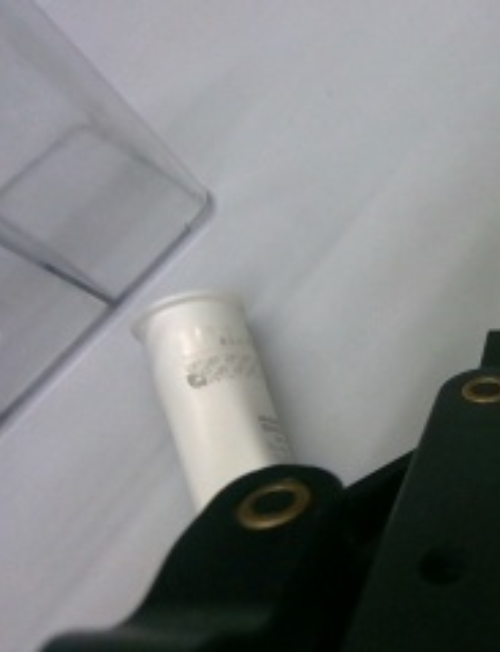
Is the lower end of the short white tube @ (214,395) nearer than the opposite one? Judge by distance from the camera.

Yes.

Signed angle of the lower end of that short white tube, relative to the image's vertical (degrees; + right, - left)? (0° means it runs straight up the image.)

17

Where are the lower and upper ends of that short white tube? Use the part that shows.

(244,494) and (184,294)

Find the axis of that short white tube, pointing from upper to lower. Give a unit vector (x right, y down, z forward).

(0.25, 0.88, -0.41)

